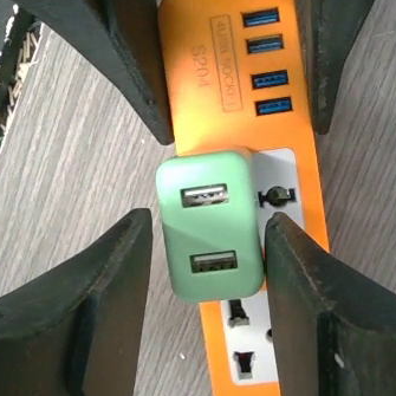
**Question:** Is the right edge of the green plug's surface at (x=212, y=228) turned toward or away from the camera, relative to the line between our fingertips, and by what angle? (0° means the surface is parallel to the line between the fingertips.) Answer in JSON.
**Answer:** {"direction": "toward", "degrees": 1}

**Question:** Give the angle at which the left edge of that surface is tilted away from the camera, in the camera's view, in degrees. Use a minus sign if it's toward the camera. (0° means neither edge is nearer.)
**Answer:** 1

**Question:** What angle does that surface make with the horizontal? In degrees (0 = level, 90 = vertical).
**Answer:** 5 degrees.

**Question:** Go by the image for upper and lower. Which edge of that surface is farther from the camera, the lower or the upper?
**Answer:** The lower edge.

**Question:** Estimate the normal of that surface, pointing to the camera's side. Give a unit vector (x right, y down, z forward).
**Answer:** x=-0.04, y=0.13, z=-0.99

